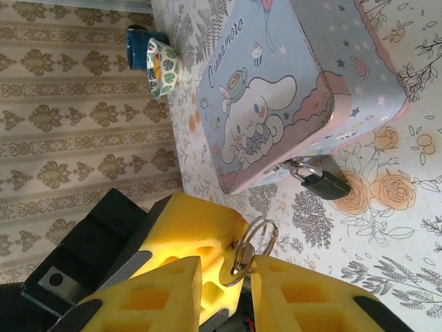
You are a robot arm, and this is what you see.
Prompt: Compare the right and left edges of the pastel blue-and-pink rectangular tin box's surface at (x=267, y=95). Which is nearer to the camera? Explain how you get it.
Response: Normal (right, down, forward): x=-0.90, y=0.16, z=-0.42
Result: The right edge.

